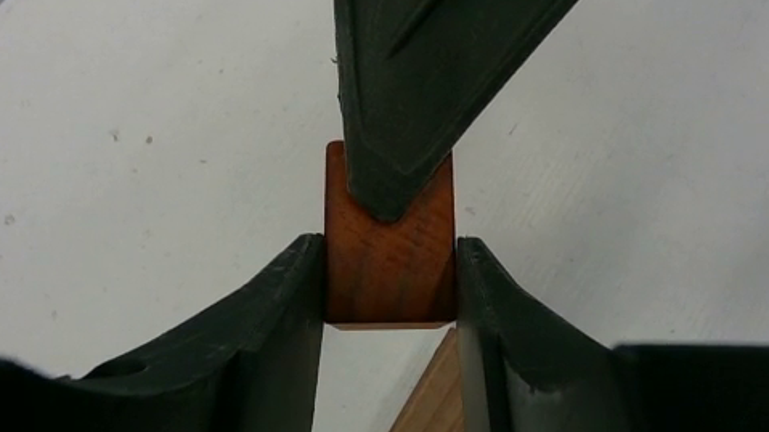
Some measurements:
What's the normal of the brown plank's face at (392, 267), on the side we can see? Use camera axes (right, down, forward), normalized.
[-0.01, -0.14, -0.99]

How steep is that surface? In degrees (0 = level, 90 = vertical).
17 degrees

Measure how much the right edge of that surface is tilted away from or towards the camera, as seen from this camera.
0 degrees

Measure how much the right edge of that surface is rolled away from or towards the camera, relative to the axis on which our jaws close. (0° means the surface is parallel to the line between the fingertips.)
away by 2 degrees

